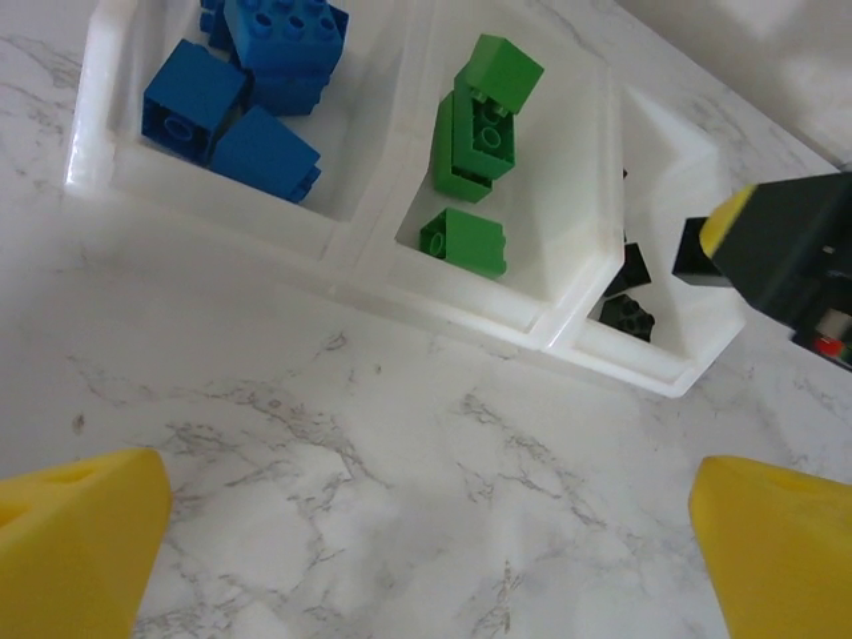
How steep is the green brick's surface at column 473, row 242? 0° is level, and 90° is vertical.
1 degree

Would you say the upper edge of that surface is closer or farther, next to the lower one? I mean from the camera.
farther

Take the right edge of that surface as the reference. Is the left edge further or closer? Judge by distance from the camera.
closer

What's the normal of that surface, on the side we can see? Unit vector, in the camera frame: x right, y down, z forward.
[0.49, -0.25, -0.83]

